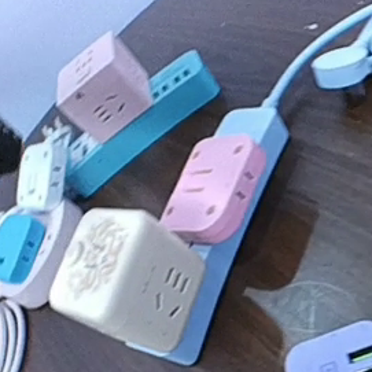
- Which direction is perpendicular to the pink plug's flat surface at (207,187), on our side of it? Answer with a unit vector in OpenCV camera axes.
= [-0.65, -0.53, -0.54]
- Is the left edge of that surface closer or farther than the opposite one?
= Farther
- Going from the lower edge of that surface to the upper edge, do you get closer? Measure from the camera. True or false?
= False
